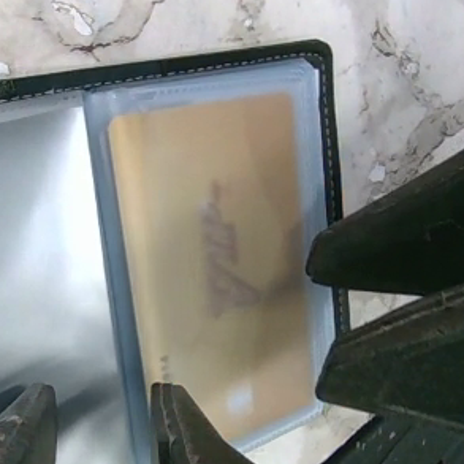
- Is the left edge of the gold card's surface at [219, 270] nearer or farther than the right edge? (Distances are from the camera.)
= nearer
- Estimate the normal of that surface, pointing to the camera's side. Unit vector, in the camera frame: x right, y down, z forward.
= (0.67, 0.06, -0.74)
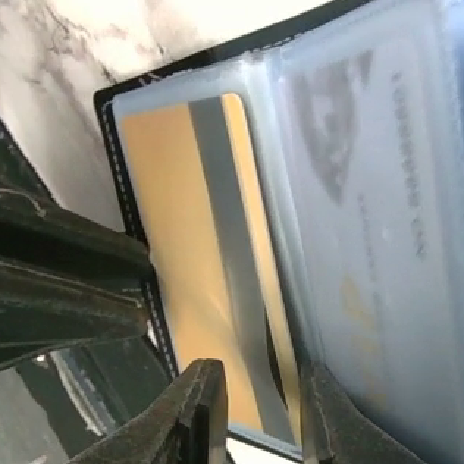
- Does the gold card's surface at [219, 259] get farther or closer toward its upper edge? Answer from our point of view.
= closer
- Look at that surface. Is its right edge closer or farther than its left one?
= closer
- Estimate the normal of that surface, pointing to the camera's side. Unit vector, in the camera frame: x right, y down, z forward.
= (-0.77, 0.26, -0.58)
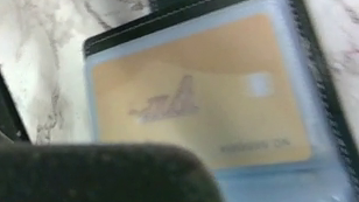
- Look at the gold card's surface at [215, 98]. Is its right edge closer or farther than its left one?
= closer
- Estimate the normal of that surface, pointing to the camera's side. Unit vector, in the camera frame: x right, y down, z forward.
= (-0.52, -0.13, -0.85)
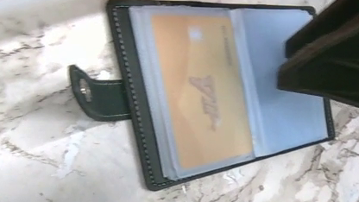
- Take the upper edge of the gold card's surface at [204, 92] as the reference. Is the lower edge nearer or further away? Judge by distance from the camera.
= nearer
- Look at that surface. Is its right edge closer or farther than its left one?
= farther
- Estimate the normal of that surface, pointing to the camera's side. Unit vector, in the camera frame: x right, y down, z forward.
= (0.45, -0.13, -0.88)
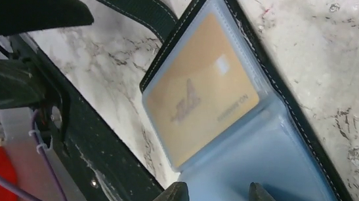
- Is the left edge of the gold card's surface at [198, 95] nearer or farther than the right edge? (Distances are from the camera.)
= farther
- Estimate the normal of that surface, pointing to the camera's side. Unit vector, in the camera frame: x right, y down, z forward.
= (-0.78, 0.08, -0.63)
